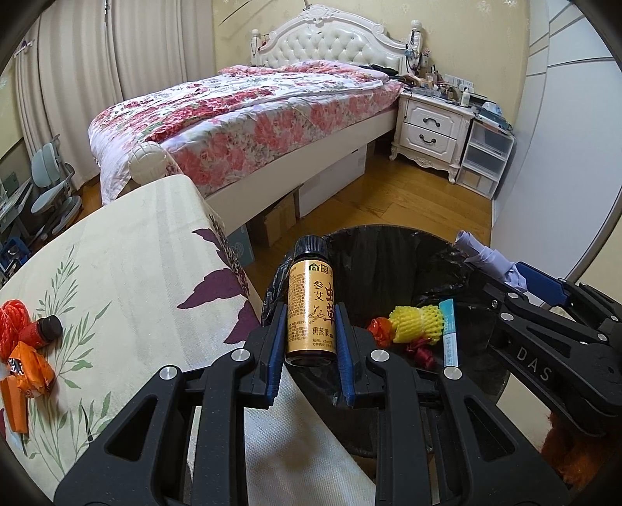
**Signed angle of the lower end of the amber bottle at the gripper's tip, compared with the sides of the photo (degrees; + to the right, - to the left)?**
1

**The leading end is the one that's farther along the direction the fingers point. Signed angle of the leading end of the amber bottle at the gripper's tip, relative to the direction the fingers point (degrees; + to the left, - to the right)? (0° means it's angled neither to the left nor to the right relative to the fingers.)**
1

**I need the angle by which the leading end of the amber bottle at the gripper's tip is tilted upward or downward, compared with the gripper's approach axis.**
Up by 35°.

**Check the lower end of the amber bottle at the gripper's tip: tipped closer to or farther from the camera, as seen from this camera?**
Closer.

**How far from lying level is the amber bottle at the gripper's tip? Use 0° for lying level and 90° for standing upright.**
4°.

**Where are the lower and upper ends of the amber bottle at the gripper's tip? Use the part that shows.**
(312, 366) and (309, 235)

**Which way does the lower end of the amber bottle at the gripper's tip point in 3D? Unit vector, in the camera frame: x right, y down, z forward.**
(0.02, 0.77, -0.63)

